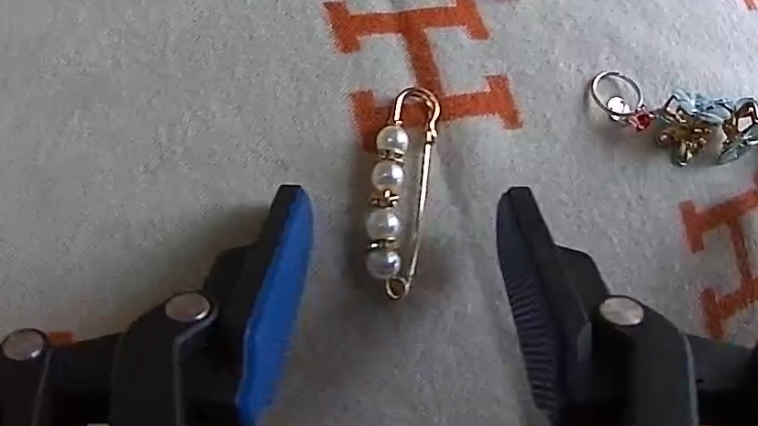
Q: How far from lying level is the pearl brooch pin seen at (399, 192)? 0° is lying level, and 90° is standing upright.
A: 2°
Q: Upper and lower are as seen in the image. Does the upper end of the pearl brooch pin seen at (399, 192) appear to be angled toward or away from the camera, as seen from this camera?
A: away
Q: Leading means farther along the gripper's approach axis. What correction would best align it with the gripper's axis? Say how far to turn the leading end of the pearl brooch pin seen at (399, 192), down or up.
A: turn it 41° down
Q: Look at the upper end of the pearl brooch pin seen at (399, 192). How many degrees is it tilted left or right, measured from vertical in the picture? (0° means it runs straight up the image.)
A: 9° right
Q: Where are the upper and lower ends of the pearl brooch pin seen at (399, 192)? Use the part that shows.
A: (416, 87) and (382, 298)
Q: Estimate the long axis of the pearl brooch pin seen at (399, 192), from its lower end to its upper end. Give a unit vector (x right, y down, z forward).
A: (0.16, -0.94, 0.30)
